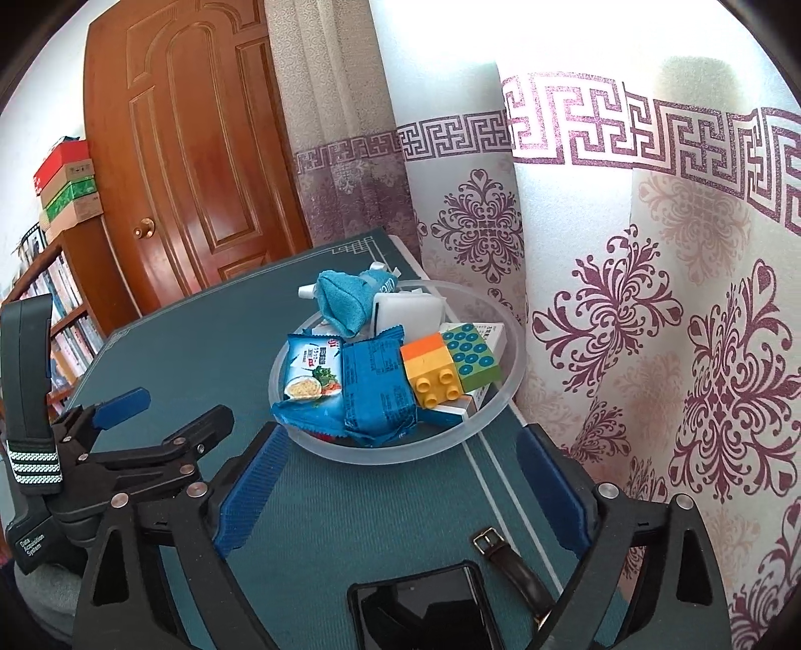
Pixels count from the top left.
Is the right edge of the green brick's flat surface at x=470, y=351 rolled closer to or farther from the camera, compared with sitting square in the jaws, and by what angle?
closer by 19 degrees
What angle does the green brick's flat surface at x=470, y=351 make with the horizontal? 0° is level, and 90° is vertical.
9 degrees
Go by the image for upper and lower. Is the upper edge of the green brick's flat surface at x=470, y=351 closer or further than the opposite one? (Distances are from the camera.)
further
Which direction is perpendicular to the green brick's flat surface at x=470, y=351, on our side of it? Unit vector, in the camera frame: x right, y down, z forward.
x=-0.33, y=-0.78, z=-0.53
